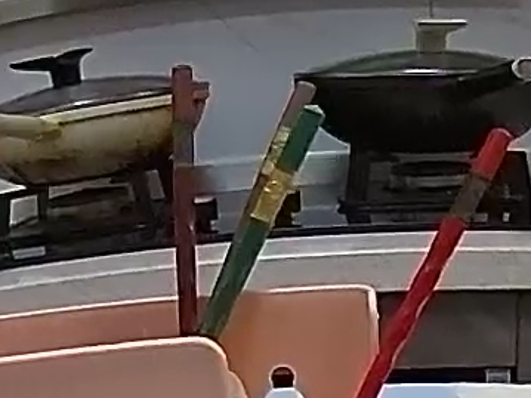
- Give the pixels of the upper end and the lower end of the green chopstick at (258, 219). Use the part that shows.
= (313, 105) and (206, 336)
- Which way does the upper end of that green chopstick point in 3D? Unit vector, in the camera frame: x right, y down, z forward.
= [0.40, -0.91, -0.13]
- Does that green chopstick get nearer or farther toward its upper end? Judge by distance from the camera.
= nearer
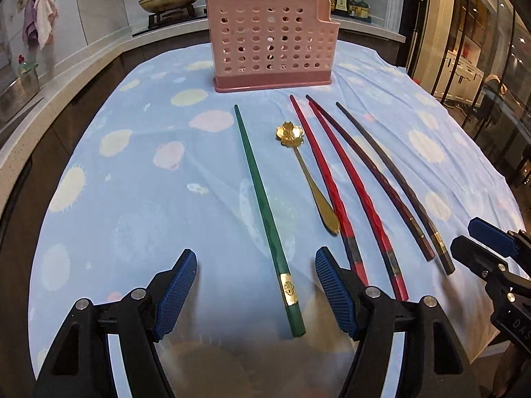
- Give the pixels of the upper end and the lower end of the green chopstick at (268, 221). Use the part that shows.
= (235, 105) and (300, 336)
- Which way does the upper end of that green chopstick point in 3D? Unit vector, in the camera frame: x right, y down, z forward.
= [-0.23, -0.79, 0.57]
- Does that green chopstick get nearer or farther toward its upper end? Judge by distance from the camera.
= farther
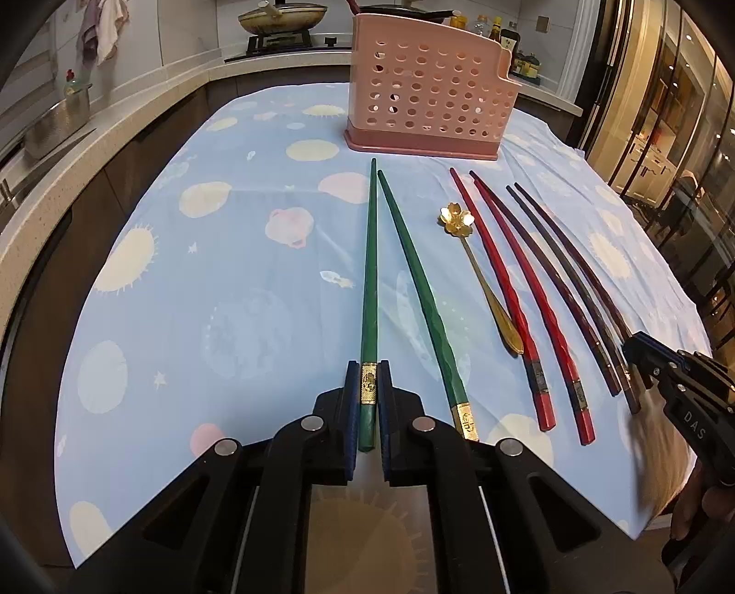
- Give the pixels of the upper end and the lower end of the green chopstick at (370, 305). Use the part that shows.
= (373, 158) and (366, 451)
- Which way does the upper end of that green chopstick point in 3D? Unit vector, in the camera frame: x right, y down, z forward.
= [0.02, -0.80, 0.59]
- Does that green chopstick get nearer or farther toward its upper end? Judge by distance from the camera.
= farther
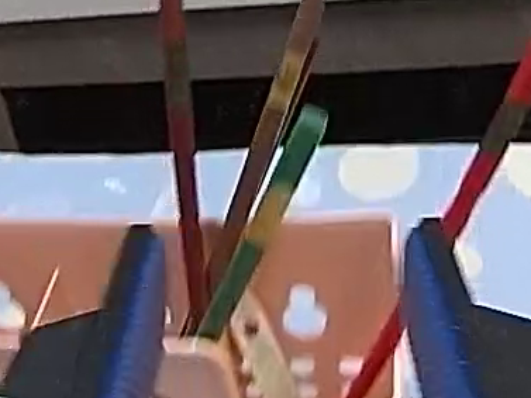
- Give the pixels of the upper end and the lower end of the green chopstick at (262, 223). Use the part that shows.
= (318, 108) and (205, 338)
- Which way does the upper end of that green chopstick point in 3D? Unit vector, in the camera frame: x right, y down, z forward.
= [0.35, -0.74, -0.57]
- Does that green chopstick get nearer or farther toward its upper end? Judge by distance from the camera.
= nearer
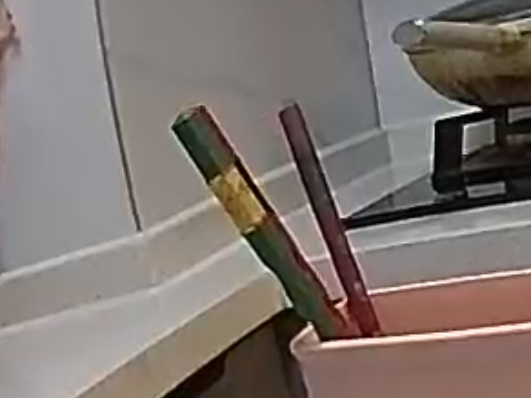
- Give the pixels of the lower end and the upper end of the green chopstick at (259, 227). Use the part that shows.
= (338, 342) and (184, 111)
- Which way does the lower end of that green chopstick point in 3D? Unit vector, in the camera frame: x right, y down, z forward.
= [0.55, 0.80, 0.23]
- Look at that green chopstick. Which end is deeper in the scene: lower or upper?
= lower
